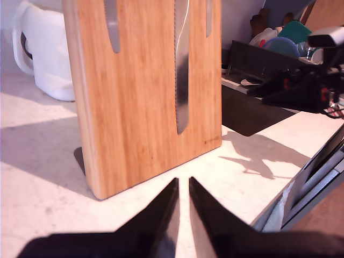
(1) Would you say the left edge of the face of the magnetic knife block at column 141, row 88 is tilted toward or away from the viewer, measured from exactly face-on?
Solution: Toward.
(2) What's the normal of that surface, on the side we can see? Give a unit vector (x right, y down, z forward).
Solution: [0.76, 0.13, -0.64]
